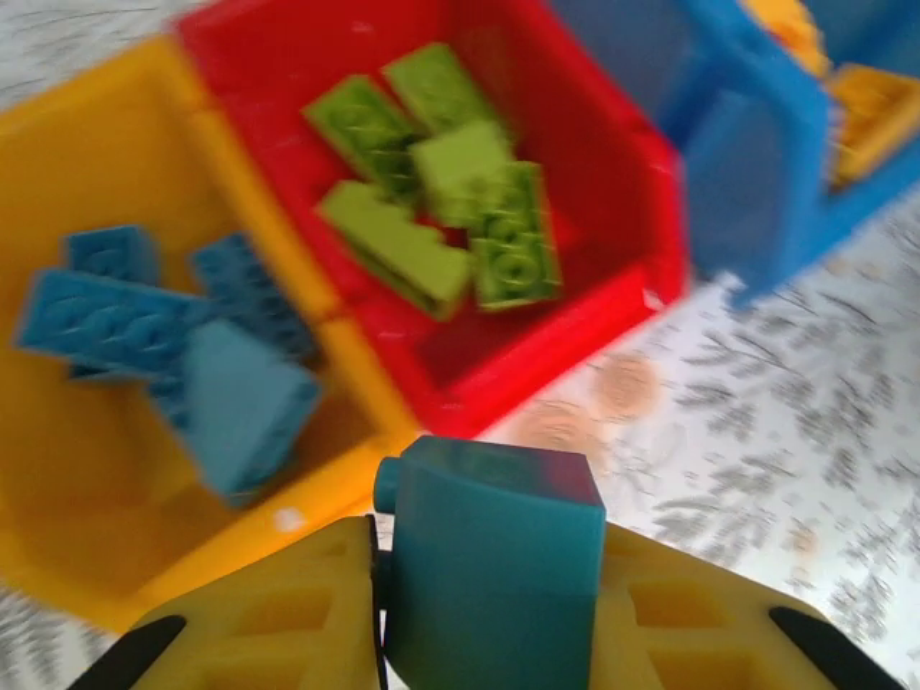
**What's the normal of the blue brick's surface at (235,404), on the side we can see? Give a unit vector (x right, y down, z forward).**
x=0.02, y=-0.21, z=-0.98

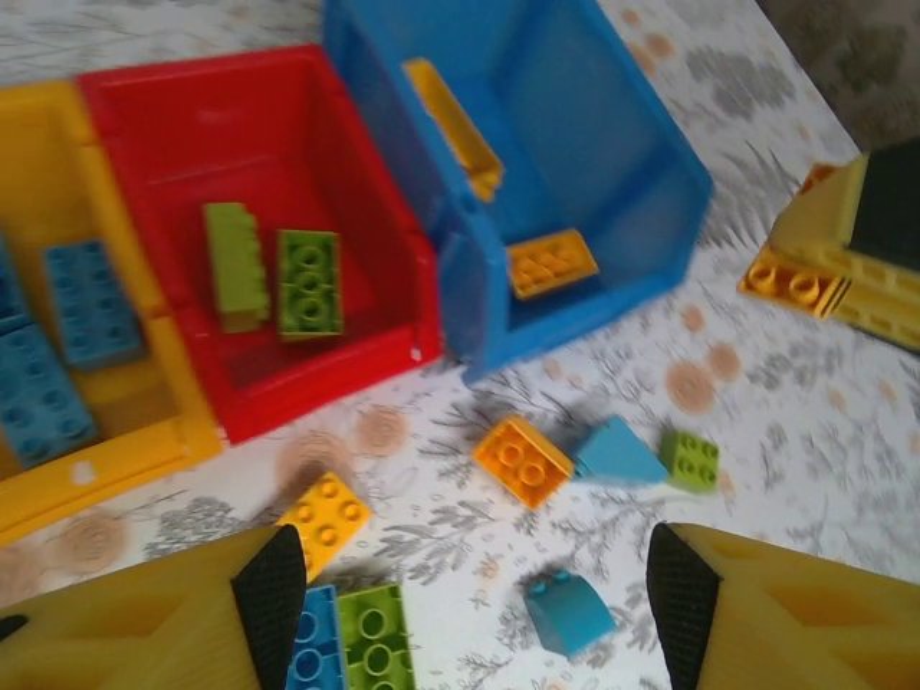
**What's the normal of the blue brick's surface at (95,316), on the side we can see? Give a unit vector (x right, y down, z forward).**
x=0.27, y=-0.31, z=-0.91

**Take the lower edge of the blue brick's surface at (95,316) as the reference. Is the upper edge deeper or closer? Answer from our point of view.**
Deeper

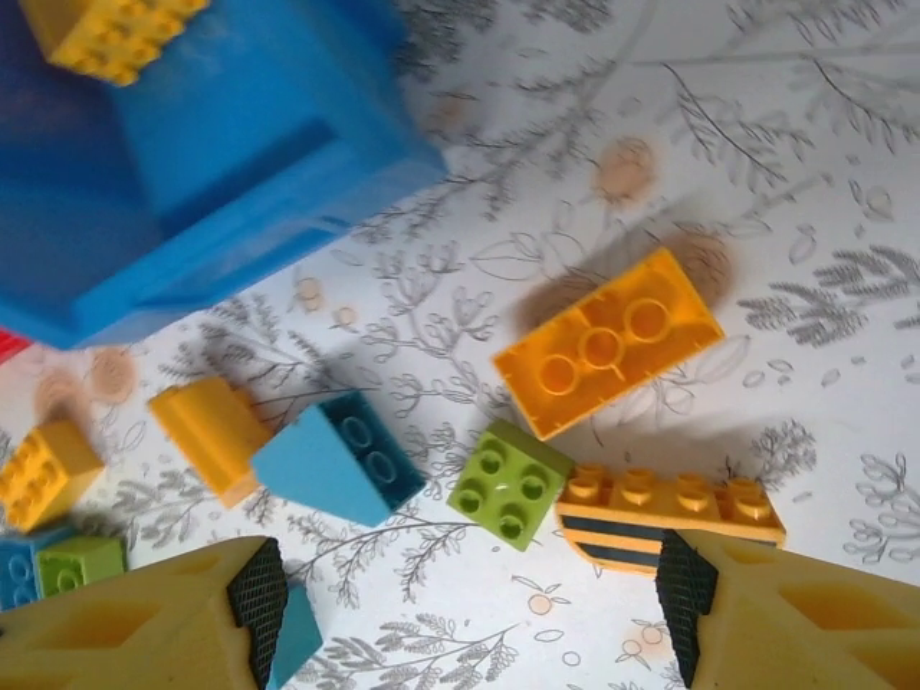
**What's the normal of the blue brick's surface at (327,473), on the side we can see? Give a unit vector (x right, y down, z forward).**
x=-0.34, y=0.12, z=-0.93

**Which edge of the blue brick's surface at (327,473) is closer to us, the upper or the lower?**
The upper edge

